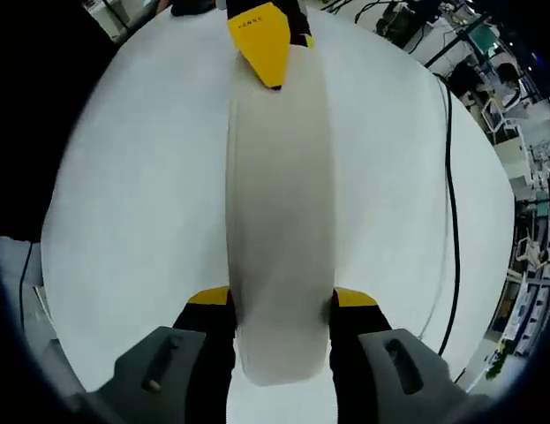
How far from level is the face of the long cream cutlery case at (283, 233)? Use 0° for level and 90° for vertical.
2 degrees

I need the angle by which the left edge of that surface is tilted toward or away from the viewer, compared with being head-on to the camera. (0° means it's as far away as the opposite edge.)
toward by 7 degrees

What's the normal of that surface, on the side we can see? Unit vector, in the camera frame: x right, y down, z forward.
[0.07, -0.03, -1.00]

